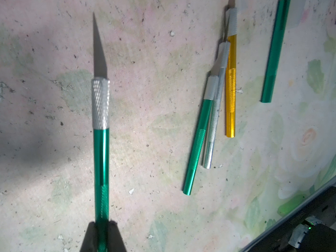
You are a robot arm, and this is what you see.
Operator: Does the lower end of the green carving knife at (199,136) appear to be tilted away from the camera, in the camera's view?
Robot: Yep
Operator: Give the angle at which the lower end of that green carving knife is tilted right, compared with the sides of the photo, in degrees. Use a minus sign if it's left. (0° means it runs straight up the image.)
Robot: -14
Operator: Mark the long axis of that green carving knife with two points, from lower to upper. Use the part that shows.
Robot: (185,194) and (214,75)
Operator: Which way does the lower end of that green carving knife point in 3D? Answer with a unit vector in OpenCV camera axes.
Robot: [-0.19, 0.97, 0.12]
